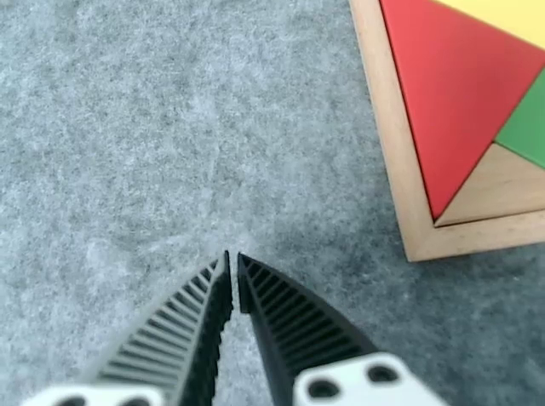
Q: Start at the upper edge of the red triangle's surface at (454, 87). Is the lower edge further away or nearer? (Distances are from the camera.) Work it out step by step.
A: Normal (right, down, forward): (-0.30, -0.17, -0.94)
Result: nearer
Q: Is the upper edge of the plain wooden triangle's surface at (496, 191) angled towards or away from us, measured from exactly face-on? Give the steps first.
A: Normal (right, down, forward): (-0.26, -0.15, -0.95)
Result: away from us
